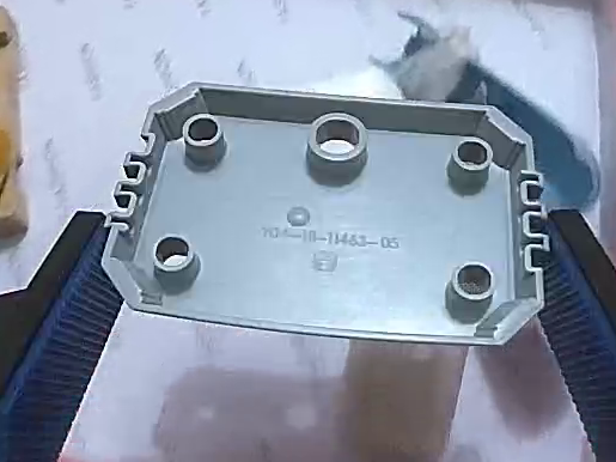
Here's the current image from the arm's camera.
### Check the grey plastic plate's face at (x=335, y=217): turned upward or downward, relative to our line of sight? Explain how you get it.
Normal (right, down, forward): x=-0.01, y=-0.42, z=-0.91
Result: Up

